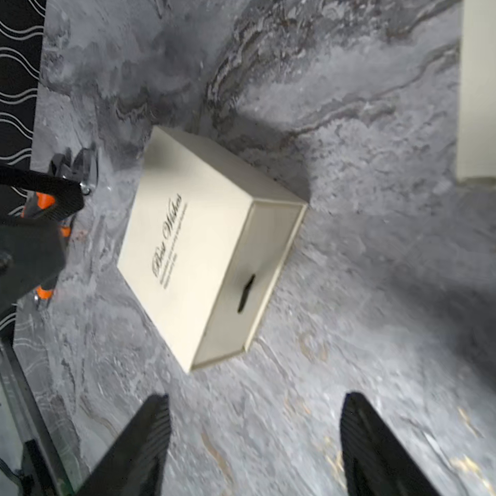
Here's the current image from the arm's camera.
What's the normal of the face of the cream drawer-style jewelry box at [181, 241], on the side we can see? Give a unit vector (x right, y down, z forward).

(-0.70, 0.02, -0.71)

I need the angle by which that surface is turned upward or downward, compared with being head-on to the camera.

0 degrees

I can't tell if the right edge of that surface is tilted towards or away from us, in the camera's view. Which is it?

towards

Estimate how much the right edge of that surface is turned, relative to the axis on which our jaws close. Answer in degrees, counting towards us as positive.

43

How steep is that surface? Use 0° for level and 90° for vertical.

1 degree

